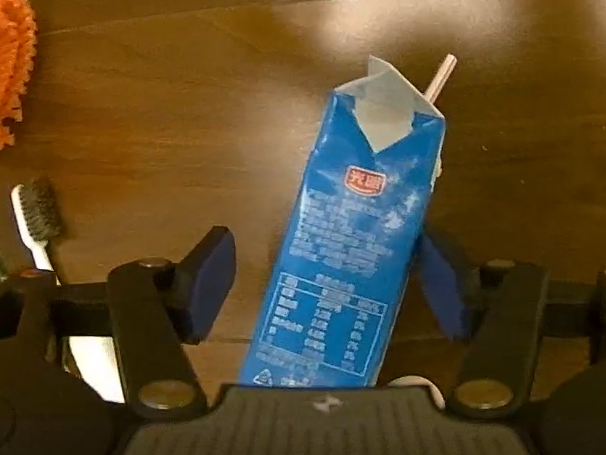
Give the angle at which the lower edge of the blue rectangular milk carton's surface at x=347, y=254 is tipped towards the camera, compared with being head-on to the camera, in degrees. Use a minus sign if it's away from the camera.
-3
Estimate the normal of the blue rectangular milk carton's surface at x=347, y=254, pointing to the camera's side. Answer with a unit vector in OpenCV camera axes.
x=-0.08, y=0.00, z=-1.00
